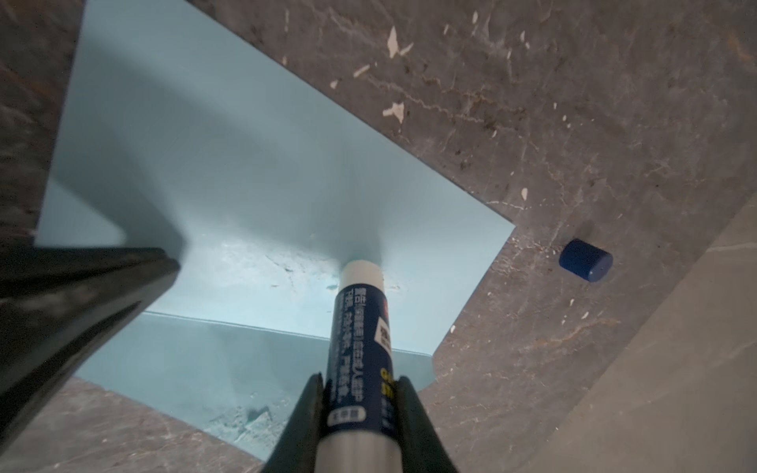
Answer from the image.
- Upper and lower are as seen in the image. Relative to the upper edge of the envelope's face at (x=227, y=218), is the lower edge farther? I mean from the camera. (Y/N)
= Y
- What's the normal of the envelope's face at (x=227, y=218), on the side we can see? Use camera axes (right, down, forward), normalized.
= [0.41, 0.41, -0.81]
